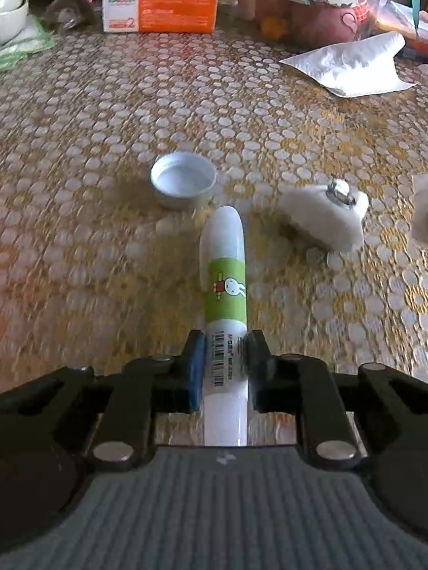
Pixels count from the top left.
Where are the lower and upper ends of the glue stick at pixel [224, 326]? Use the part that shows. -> [228, 446] and [220, 206]
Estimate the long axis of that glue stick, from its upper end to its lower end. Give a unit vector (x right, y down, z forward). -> (0.01, 0.80, -0.60)
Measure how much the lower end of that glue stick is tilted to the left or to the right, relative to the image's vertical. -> to the right by 2°
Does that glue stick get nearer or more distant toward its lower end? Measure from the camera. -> nearer
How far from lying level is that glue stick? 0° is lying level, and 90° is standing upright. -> 6°
